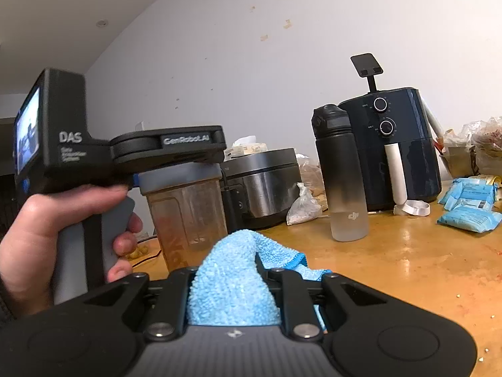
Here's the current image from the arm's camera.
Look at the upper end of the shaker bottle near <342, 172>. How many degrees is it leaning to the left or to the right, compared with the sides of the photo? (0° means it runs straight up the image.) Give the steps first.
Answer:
Ends: upper <328, 104>; lower <349, 240>
Result: to the left by 9 degrees
